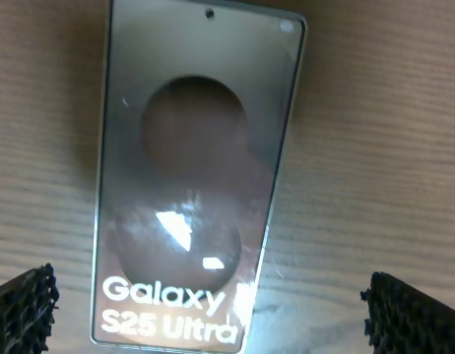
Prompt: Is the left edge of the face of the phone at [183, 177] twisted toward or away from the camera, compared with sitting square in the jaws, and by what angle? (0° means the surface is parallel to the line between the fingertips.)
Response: Toward by 3 degrees.

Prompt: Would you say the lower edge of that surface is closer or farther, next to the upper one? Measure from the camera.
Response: Farther.

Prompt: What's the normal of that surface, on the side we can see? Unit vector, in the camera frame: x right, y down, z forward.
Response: x=0.09, y=0.25, z=-0.96

